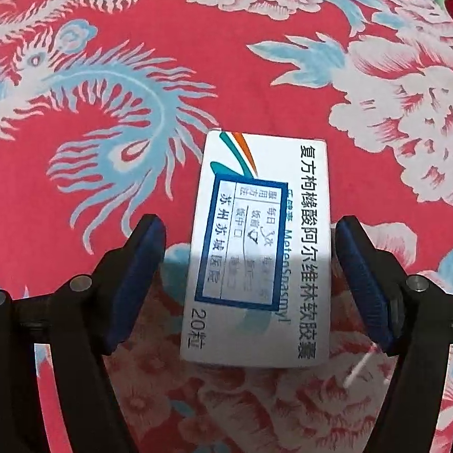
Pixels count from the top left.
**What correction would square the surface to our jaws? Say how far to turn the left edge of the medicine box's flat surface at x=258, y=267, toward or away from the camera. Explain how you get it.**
Normal (right, down, forward): (0.00, -0.22, -0.98)
Line between the fingertips: (1.00, 0.01, -0.07)
Result: turn it 4 degrees away from the camera

